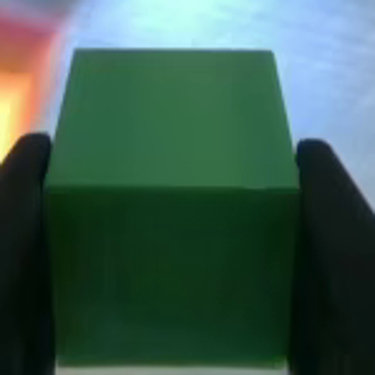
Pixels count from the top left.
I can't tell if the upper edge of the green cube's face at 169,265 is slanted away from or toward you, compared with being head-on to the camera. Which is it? toward
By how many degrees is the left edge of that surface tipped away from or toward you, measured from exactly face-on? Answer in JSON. {"direction": "away", "degrees": 1}
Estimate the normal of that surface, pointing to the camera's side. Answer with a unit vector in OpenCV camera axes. (0.01, 0.51, -0.86)
